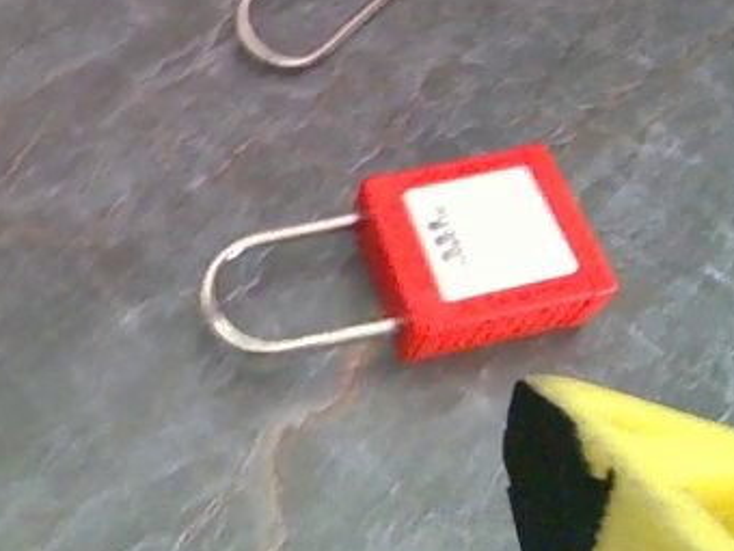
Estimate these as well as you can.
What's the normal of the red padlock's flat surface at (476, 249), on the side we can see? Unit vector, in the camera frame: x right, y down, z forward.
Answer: x=0.15, y=-0.42, z=-0.90
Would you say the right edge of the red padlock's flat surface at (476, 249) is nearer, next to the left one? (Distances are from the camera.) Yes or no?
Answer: No.
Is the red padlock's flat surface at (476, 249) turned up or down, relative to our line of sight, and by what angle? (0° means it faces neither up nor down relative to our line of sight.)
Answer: Up by 27°.
